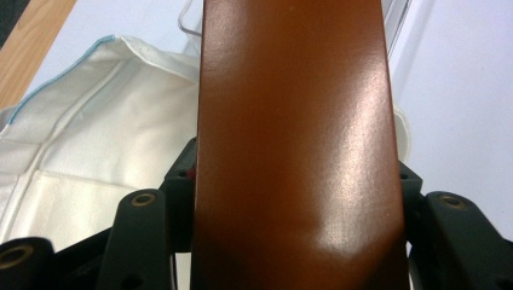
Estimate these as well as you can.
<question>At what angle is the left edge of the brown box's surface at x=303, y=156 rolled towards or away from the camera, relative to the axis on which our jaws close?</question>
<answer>0 degrees</answer>
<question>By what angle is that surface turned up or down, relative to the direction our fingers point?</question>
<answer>up by 28 degrees</answer>
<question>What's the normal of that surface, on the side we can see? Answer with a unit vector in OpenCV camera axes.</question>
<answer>(-0.01, -0.17, -0.98)</answer>
